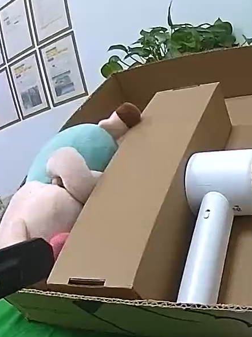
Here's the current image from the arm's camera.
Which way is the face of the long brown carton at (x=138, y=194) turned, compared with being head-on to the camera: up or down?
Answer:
Up
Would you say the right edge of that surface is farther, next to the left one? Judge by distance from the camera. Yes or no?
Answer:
No
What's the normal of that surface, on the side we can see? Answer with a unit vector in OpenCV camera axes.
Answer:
x=-0.41, y=-0.75, z=-0.52
